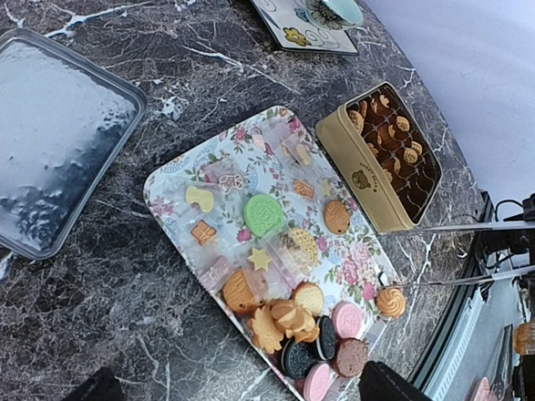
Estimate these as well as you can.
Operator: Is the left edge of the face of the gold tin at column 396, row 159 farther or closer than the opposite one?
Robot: closer
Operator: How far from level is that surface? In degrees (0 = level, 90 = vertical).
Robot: 3 deg
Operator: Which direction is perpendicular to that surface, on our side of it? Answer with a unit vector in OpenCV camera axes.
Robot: x=0.48, y=-0.30, z=-0.82
